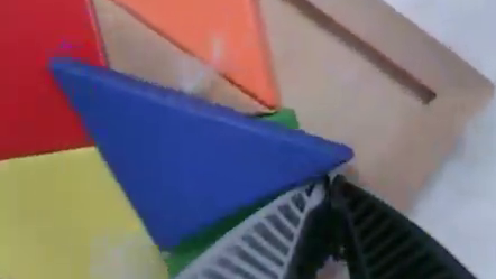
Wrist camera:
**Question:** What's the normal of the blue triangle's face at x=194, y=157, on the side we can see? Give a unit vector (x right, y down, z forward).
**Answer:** x=-0.25, y=0.34, z=-0.91

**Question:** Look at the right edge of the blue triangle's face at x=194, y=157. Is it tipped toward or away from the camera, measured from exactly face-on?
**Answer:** toward

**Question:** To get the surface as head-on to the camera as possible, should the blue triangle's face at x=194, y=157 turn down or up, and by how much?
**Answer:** turn it 23 degrees up

